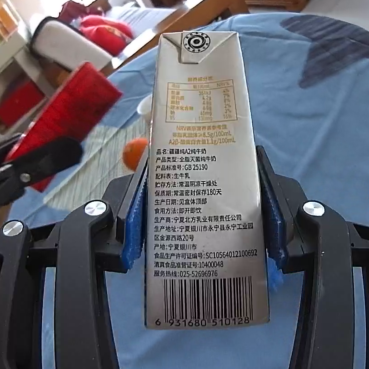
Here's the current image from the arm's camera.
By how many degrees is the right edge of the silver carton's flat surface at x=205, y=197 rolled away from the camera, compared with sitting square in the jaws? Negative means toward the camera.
-2
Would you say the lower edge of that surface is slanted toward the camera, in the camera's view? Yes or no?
Yes.
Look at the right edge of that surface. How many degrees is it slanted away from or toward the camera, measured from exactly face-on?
0 degrees.
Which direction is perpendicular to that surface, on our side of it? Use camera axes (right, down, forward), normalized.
(-0.07, -0.23, -0.97)
